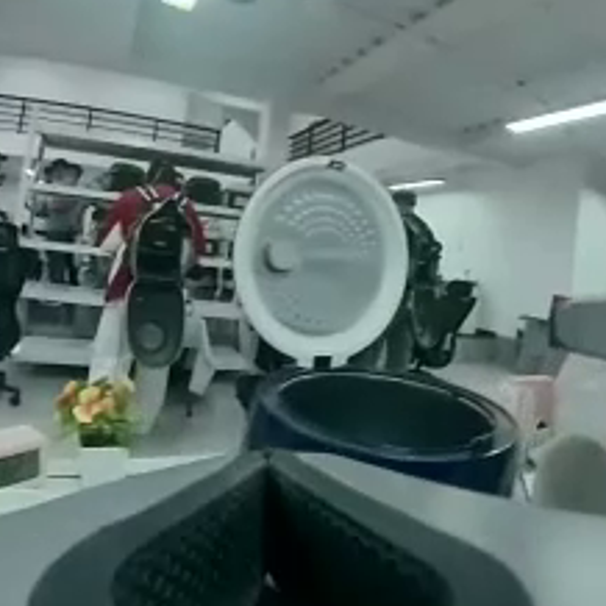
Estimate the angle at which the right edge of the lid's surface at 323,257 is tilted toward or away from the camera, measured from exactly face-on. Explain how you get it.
Normal (right, down, forward): (0.51, 0.12, -0.85)
Result: Away from the camera by 33°

